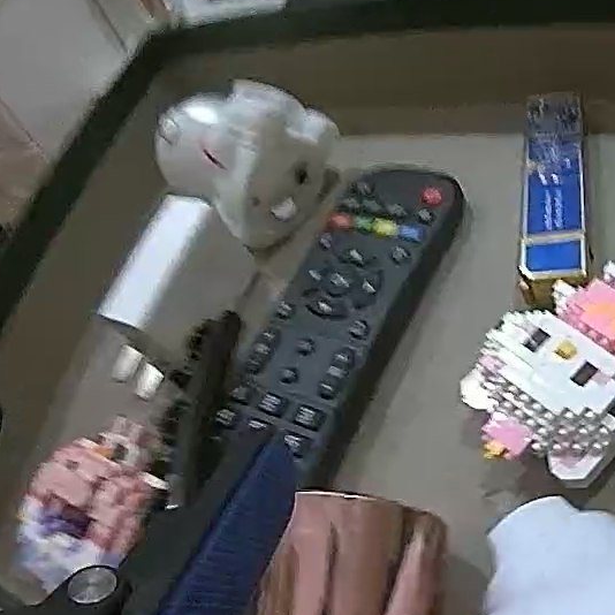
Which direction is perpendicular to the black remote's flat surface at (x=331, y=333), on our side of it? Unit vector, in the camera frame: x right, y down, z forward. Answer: (-0.39, -0.58, -0.71)
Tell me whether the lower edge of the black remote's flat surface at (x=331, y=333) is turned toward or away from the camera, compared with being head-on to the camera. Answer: toward
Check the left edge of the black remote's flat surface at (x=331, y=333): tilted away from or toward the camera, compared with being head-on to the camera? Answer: away
